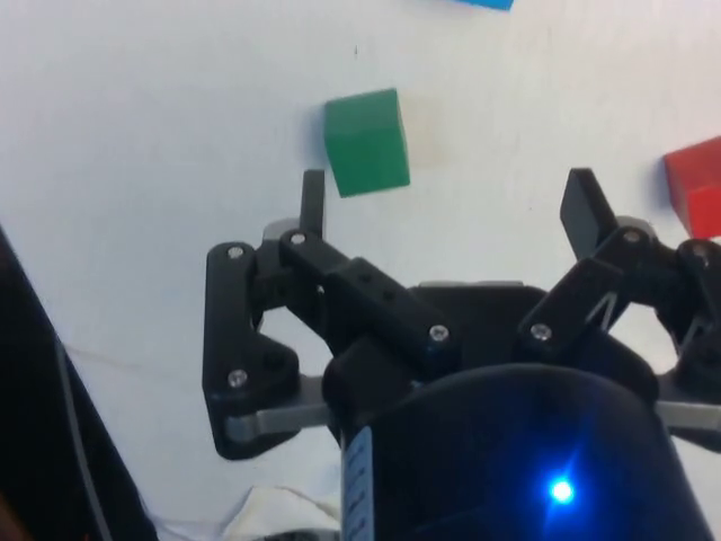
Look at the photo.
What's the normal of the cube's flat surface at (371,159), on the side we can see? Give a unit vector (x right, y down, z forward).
[-0.01, 0.64, -0.77]
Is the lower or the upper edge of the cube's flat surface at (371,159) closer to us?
The upper edge
